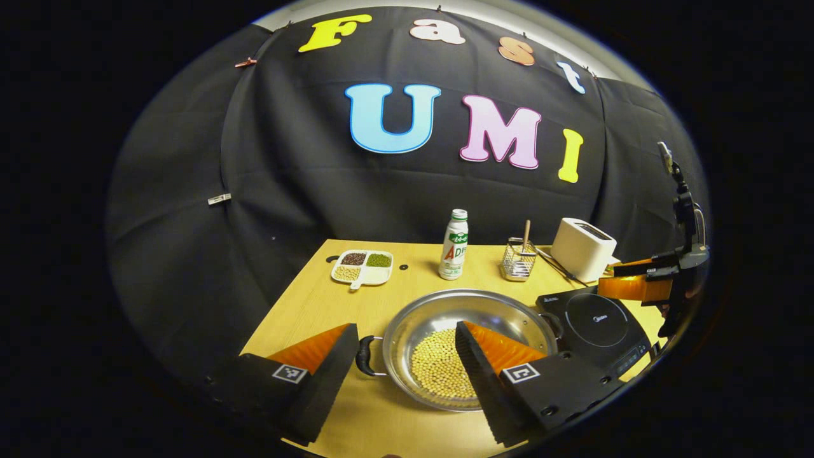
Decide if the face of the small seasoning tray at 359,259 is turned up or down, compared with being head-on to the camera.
up
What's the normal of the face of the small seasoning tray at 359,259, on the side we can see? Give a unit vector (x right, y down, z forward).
[0.06, -0.90, -0.44]
